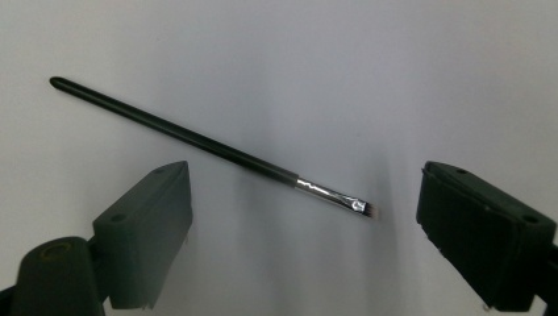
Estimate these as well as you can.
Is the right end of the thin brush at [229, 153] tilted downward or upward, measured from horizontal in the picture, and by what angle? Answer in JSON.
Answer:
{"direction": "down", "degrees": 23}
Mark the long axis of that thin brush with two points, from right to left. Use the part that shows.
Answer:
[377, 215] and [51, 78]
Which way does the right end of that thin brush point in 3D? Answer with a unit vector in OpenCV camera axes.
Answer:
[0.92, 0.39, 0.00]
